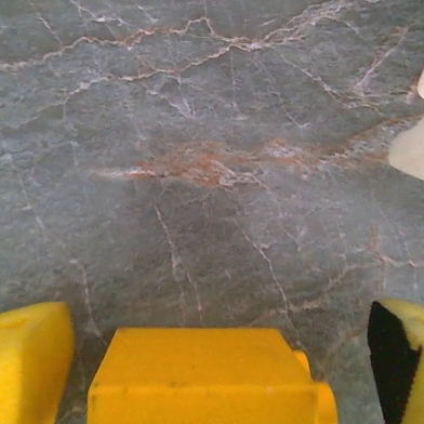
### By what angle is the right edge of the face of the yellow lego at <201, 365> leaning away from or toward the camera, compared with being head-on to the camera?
3° away

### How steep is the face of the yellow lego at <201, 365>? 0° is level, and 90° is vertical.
89°

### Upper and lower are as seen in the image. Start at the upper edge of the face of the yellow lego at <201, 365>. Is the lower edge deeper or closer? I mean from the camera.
closer

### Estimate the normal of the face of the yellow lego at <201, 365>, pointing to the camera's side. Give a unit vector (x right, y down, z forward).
(0.02, -1.00, -0.02)

